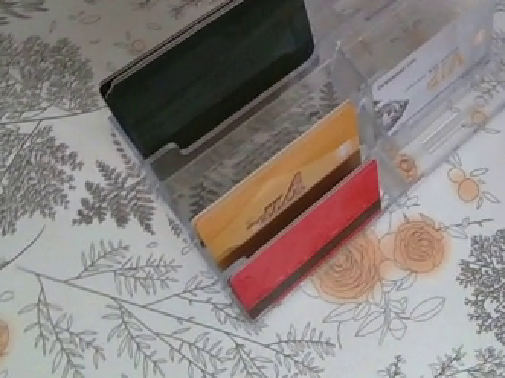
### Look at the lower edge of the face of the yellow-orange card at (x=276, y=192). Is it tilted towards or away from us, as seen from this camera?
away

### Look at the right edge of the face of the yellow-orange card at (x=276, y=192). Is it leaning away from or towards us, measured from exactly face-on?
away

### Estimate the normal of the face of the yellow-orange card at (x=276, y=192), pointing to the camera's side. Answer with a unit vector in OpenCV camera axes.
x=0.59, y=0.62, z=-0.52

